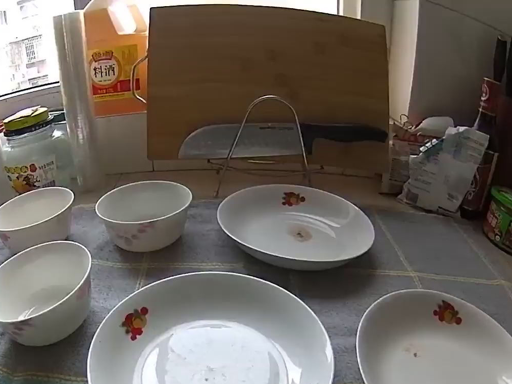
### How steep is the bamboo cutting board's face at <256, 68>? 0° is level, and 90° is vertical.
68°

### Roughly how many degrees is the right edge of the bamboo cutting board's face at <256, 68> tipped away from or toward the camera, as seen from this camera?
5° away

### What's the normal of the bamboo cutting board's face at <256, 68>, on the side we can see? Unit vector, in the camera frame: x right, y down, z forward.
(0.08, 0.03, -1.00)

